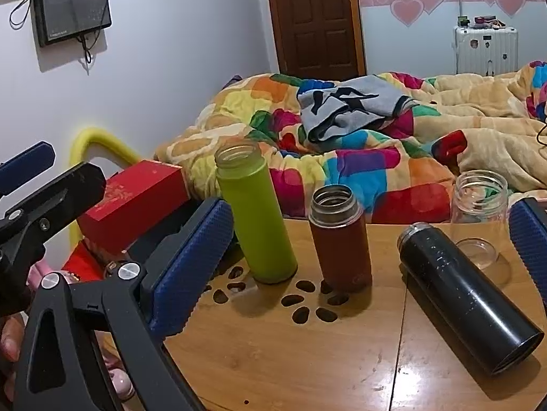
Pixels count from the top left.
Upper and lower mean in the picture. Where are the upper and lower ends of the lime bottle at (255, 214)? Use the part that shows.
(236, 144) and (279, 283)
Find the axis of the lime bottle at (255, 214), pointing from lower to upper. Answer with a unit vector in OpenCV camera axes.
x=-0.21, y=-0.84, z=-0.50
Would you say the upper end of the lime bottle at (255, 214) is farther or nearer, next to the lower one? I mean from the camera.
nearer
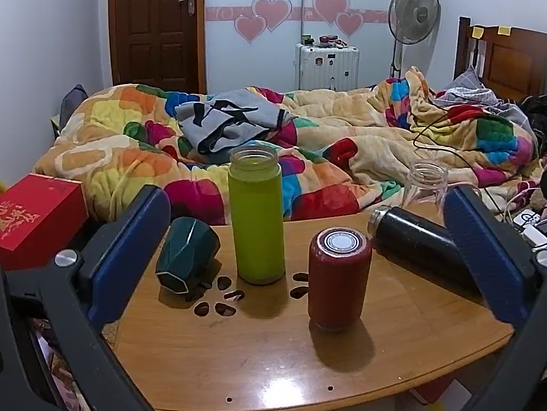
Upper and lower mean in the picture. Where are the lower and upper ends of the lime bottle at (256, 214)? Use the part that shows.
(263, 284) and (250, 143)
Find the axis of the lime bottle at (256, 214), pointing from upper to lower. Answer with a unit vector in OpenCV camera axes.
x=0.04, y=0.86, z=0.50
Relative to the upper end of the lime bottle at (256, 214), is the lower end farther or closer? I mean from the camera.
farther
